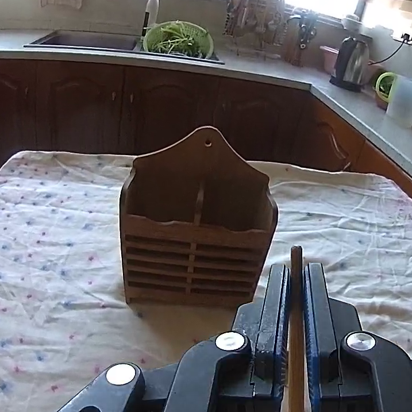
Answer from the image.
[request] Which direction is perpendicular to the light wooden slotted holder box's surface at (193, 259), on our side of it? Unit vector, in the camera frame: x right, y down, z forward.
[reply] (0.01, 0.56, -0.83)
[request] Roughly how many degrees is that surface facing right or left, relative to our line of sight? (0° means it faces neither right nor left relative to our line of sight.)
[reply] 0°
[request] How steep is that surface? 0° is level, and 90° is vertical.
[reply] 90°
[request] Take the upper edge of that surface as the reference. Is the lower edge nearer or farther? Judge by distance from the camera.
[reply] farther
